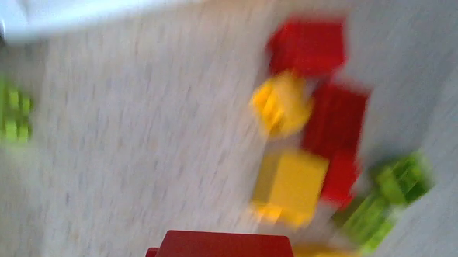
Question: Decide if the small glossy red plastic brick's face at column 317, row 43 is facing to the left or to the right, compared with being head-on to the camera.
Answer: To the right.

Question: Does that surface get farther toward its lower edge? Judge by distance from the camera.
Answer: No.

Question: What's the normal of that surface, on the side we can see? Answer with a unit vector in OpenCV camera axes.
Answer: [0.26, -0.16, -0.95]

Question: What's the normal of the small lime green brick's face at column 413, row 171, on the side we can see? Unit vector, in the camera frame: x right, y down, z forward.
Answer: [0.18, -0.19, -0.97]

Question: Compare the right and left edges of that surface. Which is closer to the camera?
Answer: The left edge.

